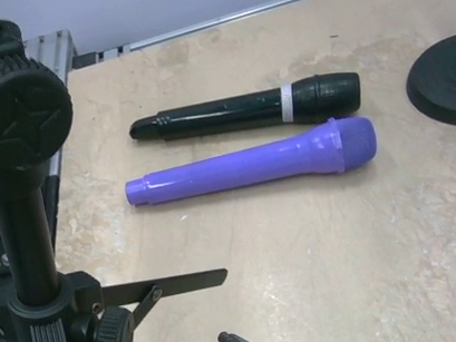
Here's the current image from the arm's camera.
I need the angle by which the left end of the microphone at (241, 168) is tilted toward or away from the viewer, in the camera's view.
5° away
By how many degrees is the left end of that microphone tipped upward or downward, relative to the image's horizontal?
13° down
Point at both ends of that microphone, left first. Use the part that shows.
(126, 196) and (375, 137)
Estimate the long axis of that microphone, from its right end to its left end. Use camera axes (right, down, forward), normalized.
[-0.97, 0.22, 0.10]
